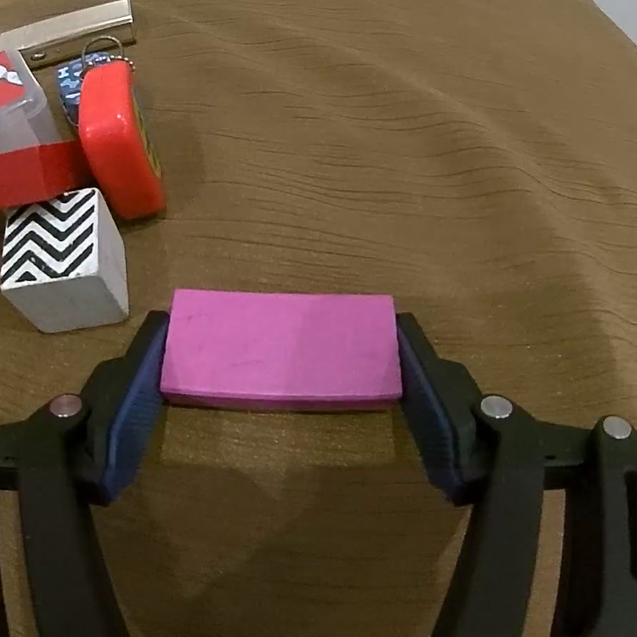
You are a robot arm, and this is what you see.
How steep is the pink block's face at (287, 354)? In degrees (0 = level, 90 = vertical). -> 3°.
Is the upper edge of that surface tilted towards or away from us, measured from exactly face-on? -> Away from us.
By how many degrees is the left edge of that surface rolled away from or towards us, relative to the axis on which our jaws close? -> Away from us by 2°.
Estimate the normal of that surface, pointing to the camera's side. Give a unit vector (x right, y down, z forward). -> (0.06, -0.41, -0.91)
